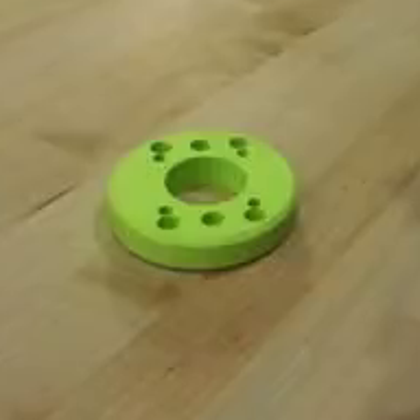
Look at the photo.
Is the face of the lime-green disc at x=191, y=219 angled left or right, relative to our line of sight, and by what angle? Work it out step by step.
Normal (right, down, forward): x=-0.05, y=-0.69, z=-0.72
Result: Left by 5 deg.
